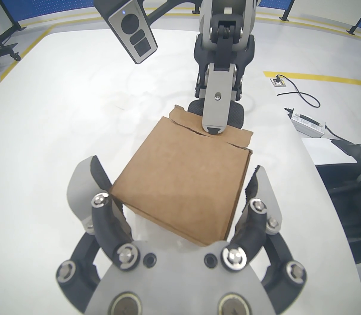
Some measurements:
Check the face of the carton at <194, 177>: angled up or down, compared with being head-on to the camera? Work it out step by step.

Normal (right, down, forward): x=0.03, y=-0.46, z=-0.89
Result: up

